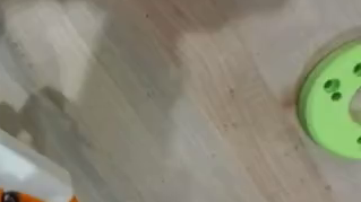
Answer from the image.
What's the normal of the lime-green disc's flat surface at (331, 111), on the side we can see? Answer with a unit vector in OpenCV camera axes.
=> x=0.13, y=0.20, z=-0.97
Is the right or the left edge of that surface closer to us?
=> left
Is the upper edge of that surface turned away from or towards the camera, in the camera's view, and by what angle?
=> 15 degrees towards
